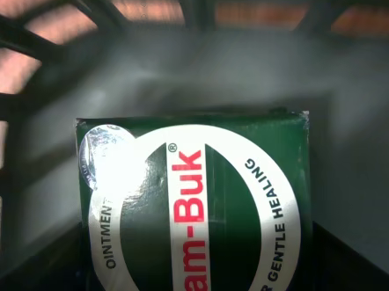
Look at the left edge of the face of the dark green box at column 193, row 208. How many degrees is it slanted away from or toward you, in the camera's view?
Away by 1 deg.
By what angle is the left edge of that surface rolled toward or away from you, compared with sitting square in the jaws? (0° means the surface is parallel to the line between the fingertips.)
Away by 1 deg.
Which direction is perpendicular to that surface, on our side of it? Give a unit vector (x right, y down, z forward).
[-0.01, 0.05, -1.00]
